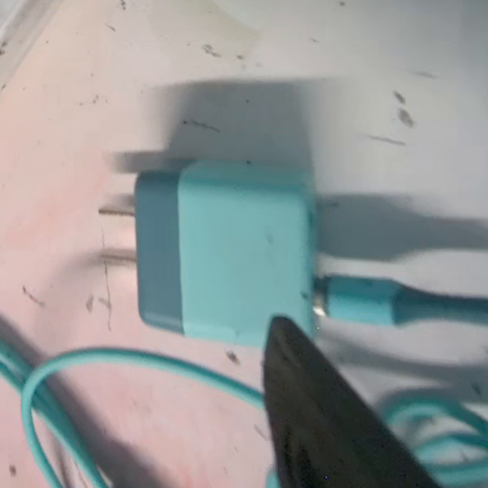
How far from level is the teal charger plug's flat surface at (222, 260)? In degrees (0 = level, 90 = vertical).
2 degrees
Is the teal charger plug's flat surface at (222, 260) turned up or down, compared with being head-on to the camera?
down
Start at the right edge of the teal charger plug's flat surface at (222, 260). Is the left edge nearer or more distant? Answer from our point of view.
more distant
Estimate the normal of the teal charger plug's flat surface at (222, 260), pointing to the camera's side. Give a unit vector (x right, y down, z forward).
[-0.19, 0.27, -0.94]
